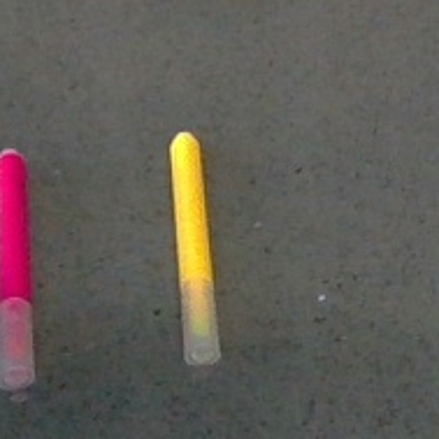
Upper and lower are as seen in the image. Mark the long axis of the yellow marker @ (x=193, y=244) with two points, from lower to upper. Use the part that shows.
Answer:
(x=203, y=364) and (x=183, y=133)
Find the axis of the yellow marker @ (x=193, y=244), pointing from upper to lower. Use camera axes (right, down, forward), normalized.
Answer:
x=0.10, y=0.78, z=-0.62
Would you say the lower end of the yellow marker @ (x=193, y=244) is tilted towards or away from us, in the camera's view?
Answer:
towards
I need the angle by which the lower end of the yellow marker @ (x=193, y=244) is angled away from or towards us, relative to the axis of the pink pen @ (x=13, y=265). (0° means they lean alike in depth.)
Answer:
0 degrees
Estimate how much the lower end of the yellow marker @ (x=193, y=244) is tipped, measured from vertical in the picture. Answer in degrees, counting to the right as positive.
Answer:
5
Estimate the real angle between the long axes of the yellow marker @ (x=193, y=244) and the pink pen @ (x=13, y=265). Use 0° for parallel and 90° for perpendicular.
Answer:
6 degrees
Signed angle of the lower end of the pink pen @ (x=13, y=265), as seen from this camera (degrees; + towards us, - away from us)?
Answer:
38
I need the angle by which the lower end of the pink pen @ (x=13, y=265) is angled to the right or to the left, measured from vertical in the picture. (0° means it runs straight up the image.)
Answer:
1 degree right
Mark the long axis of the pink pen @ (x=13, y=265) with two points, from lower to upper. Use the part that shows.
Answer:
(x=16, y=391) and (x=11, y=149)
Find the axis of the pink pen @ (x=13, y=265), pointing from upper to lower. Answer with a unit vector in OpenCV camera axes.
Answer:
x=0.20, y=0.76, z=-0.61
